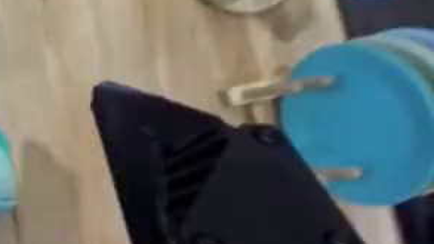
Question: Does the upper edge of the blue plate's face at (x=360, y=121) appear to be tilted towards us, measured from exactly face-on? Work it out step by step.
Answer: Normal (right, down, forward): [-0.71, 0.16, -0.69]
Result: Yes.

